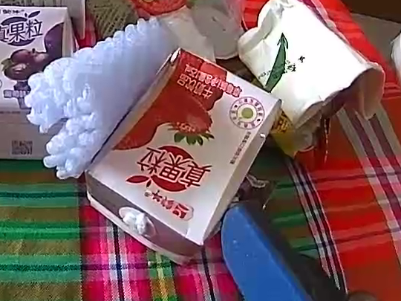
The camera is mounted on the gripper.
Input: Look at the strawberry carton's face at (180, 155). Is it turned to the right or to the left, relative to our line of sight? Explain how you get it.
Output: Normal (right, down, forward): x=0.25, y=-0.50, z=-0.83
Result: right
